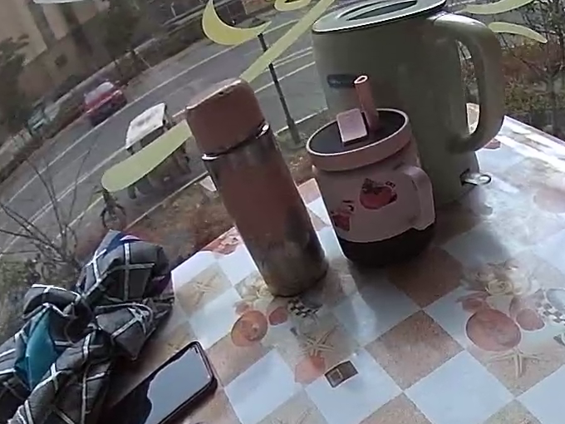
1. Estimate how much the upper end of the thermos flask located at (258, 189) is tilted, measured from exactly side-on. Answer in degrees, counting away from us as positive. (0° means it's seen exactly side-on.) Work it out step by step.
Ends: upper (213, 89); lower (306, 291)
Axis, lower to upper (right, down, forward): (-0.38, -0.82, -0.43)
Result: -23
